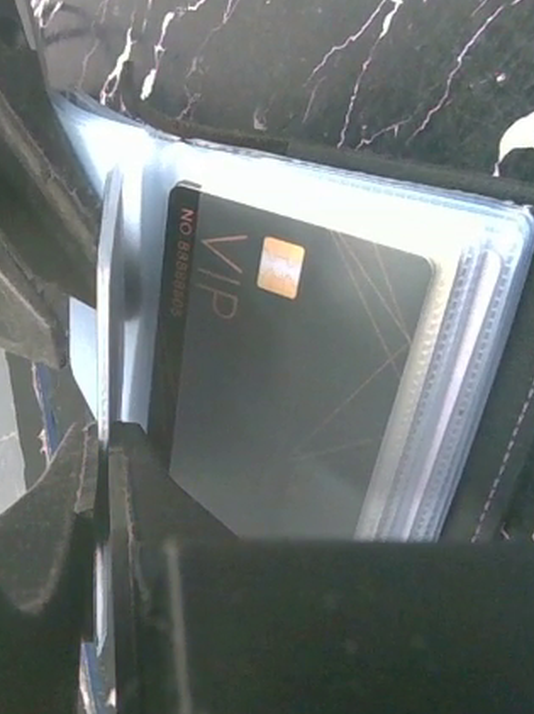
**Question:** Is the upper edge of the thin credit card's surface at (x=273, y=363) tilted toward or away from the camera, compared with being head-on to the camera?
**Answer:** Toward.

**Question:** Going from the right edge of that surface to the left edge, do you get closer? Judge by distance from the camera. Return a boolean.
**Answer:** False

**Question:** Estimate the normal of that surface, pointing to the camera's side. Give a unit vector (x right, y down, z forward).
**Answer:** x=-0.62, y=0.24, z=-0.74

